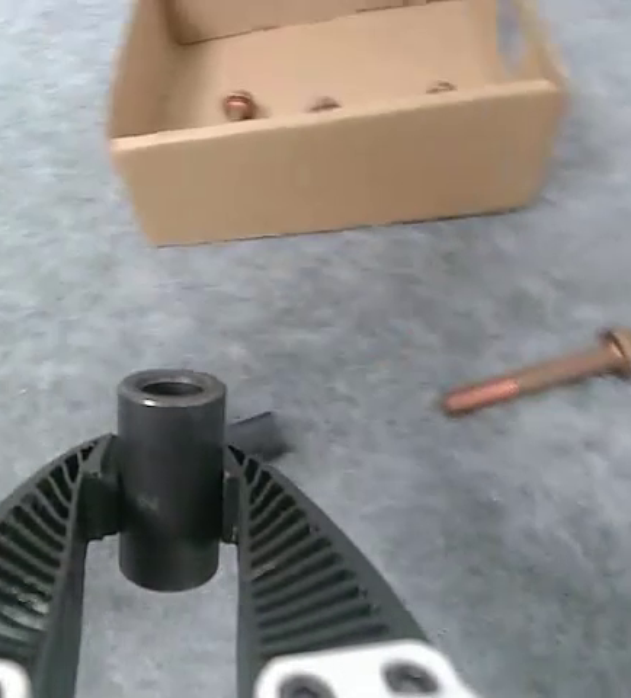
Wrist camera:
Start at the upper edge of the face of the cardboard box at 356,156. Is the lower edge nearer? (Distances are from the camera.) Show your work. Normal (right, down, forward): x=0.02, y=0.83, z=-0.55
Result: no
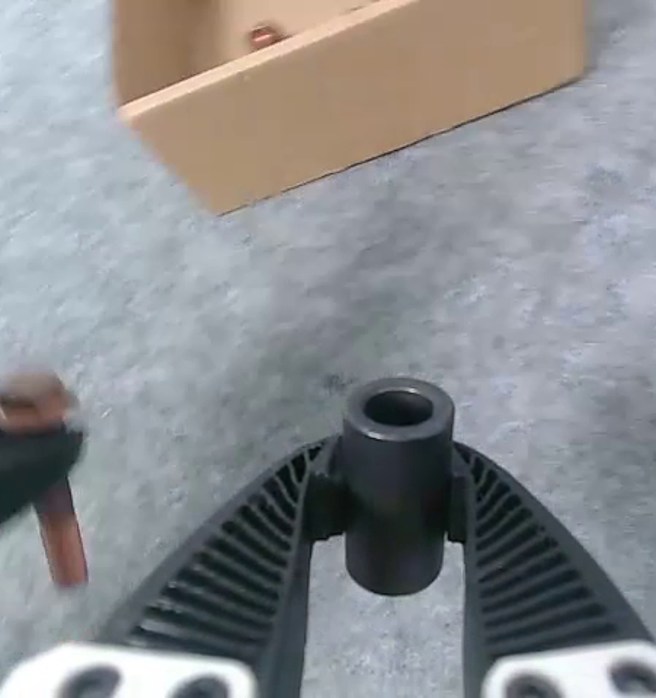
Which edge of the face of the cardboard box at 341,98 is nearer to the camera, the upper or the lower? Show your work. Normal (right, down, forward): x=0.13, y=0.86, z=-0.49
Result: upper
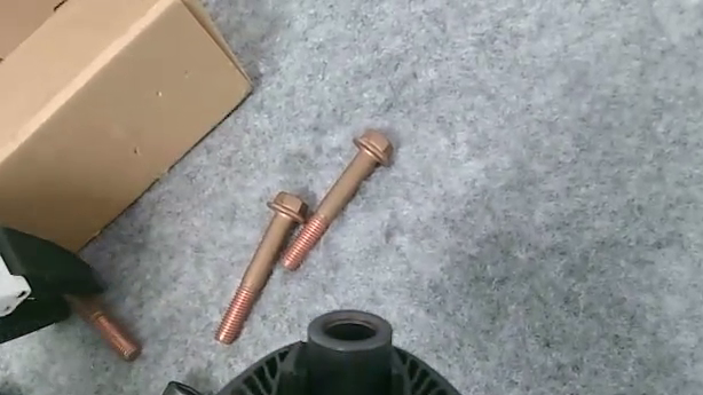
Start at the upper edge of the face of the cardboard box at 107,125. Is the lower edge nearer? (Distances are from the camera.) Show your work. Normal (right, down, forward): x=0.58, y=0.62, z=-0.53
Result: no
